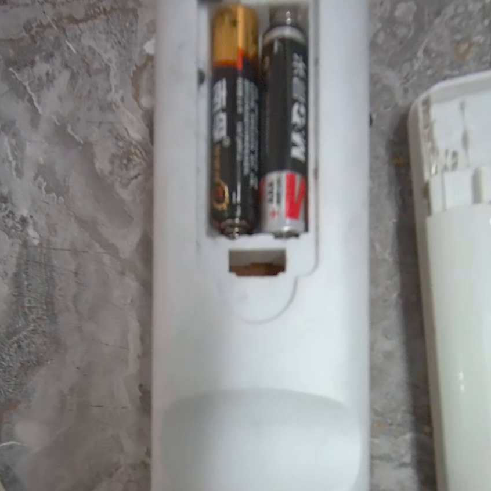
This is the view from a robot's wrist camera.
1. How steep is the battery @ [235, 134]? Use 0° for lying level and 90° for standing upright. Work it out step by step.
Ends: upper [235, 4]; lower [235, 237]
Axis, lower to upper (right, down, forward): x=0.00, y=-0.95, z=0.31
Up: x=-0.26, y=-0.24, z=-0.94
Result: 4°.
